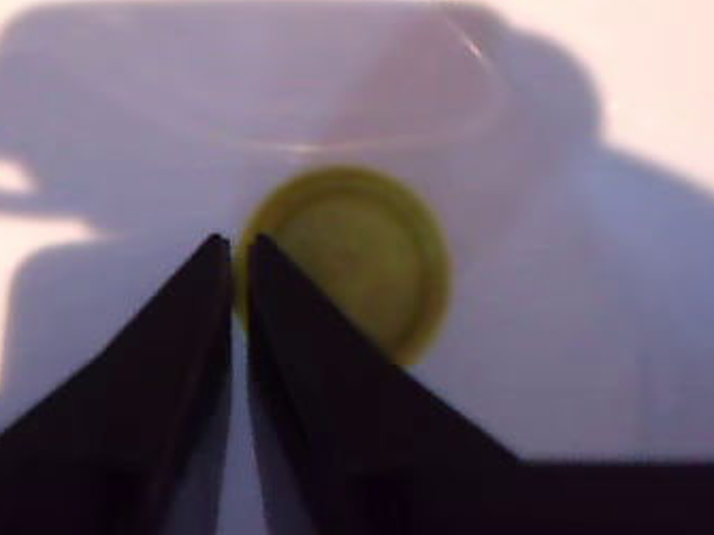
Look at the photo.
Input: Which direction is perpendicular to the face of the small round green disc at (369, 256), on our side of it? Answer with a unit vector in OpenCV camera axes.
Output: (0.04, -0.11, -0.99)
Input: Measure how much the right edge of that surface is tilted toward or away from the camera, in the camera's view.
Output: away by 3 degrees
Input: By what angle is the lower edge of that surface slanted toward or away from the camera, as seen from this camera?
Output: toward by 7 degrees
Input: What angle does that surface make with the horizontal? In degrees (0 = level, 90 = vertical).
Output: 4 degrees
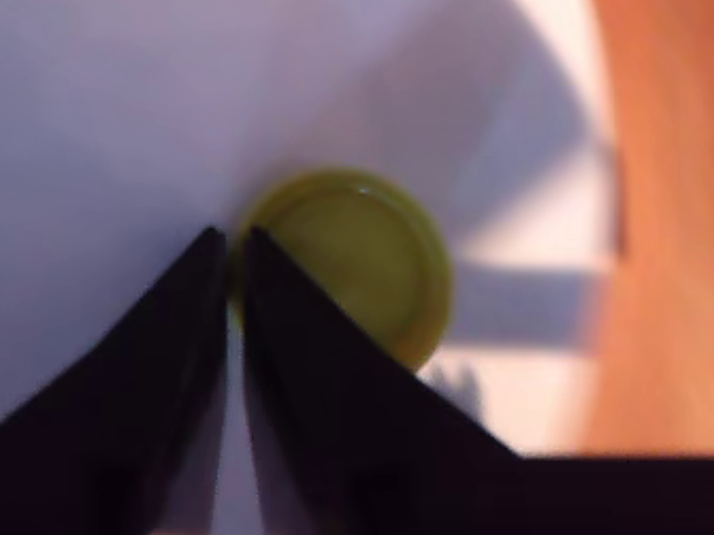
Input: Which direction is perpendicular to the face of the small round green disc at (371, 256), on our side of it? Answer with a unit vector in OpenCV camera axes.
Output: (0.34, 0.05, -0.94)
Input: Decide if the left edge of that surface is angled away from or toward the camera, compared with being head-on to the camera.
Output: toward
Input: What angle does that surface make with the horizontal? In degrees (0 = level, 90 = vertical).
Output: 9 degrees
